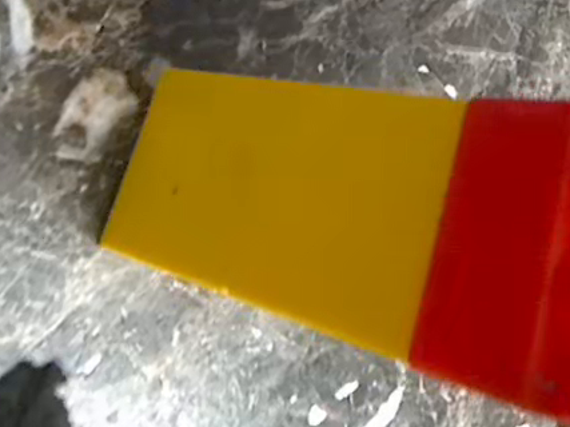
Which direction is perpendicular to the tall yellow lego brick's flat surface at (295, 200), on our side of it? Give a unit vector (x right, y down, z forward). (-0.74, -0.23, -0.63)
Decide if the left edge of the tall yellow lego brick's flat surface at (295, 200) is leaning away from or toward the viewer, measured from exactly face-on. Away from the viewer.
